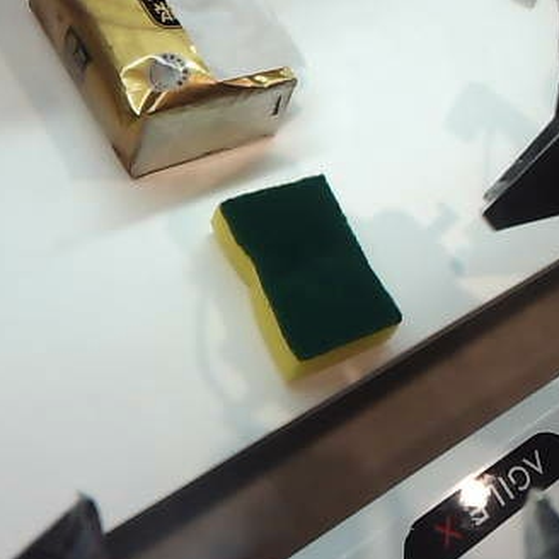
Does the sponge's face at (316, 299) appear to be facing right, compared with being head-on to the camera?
yes

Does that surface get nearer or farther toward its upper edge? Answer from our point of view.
farther

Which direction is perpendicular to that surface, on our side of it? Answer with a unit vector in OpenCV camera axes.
(0.25, -0.50, -0.83)

